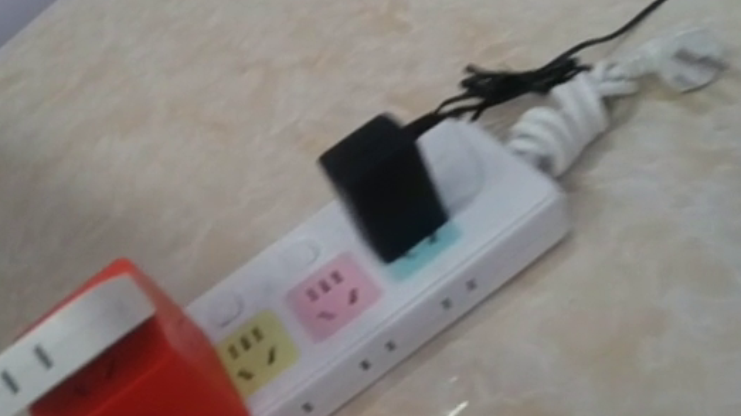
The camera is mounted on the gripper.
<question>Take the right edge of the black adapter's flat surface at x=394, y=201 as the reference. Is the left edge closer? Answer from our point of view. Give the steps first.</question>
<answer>Normal (right, down, forward): (0.40, 0.52, -0.75)
Result: Yep.</answer>
